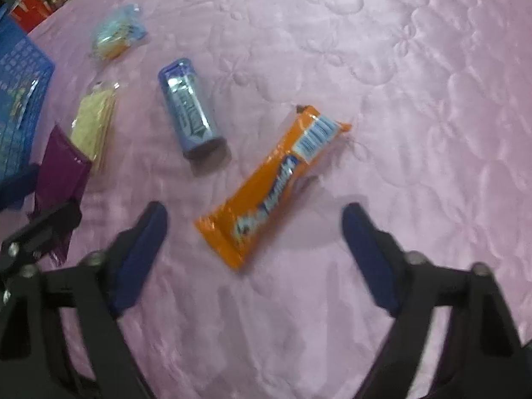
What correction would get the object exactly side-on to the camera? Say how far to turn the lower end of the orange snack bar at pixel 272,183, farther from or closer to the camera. turn it closer to the camera by 3 degrees
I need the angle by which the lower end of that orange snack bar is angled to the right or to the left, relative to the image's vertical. left by 38 degrees
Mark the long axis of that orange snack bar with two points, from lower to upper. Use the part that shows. 214,255 and 328,108
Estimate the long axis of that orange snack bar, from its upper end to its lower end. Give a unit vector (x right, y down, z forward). (-0.61, 0.79, 0.11)
